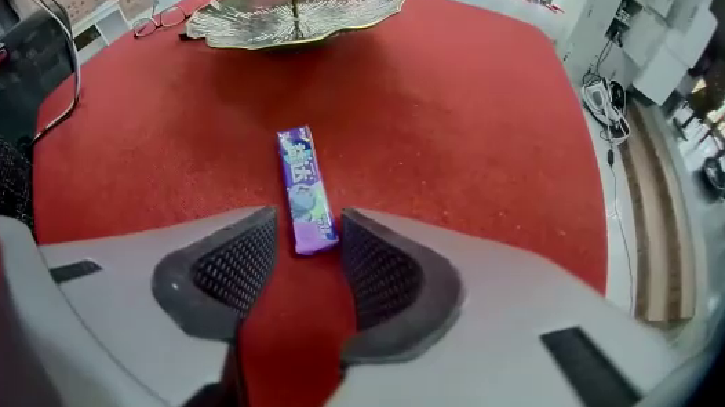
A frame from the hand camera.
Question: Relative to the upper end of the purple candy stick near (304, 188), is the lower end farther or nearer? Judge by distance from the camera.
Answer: Nearer

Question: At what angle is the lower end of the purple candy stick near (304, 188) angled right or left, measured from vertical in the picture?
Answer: 12 degrees right

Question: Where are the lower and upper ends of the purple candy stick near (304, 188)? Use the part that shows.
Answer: (318, 253) and (292, 128)

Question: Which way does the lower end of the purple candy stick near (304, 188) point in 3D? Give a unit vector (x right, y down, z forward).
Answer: (0.32, 0.92, -0.22)

